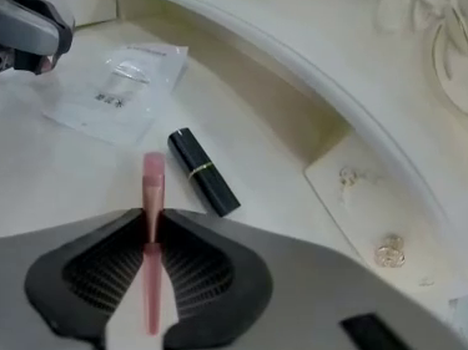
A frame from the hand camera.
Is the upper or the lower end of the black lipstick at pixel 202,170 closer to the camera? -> Lower.
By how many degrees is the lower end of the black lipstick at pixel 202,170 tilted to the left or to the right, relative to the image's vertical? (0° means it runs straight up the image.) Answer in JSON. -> {"direction": "right", "degrees": 33}
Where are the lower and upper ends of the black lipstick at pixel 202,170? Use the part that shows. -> 229,213 and 175,130
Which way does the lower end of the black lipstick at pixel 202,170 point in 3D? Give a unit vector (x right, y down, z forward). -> [0.57, 0.81, -0.13]
